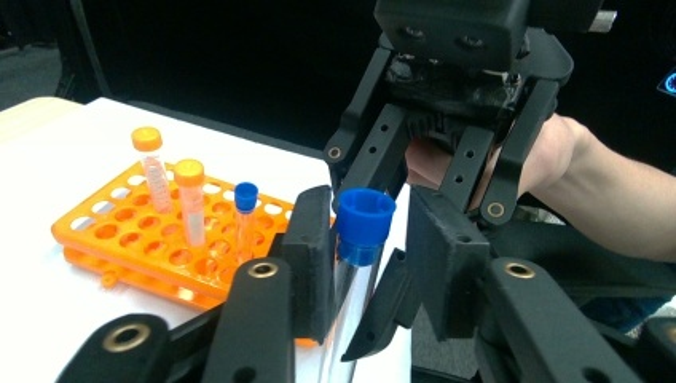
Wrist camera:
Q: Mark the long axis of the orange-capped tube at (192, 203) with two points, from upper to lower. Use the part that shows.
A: (187, 160) and (197, 246)
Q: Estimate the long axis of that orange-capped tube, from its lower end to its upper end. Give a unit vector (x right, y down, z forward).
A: (0.21, -0.70, -0.68)
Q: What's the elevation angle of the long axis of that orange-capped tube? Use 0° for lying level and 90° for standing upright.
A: 85°
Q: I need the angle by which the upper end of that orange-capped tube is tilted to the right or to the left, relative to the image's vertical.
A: 6° left
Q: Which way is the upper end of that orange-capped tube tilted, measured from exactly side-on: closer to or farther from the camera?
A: Closer
